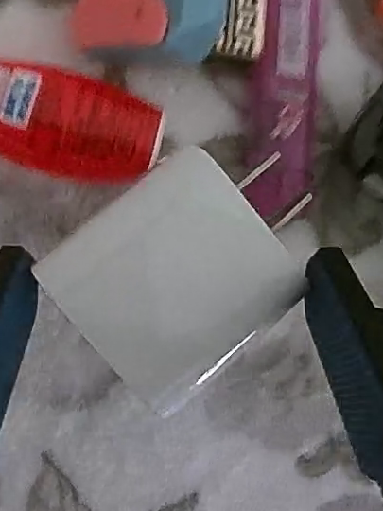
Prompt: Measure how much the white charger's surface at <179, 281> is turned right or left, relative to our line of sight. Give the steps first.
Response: Normal (right, down, forward): x=0.14, y=0.06, z=-0.99
Result: 7 degrees right.

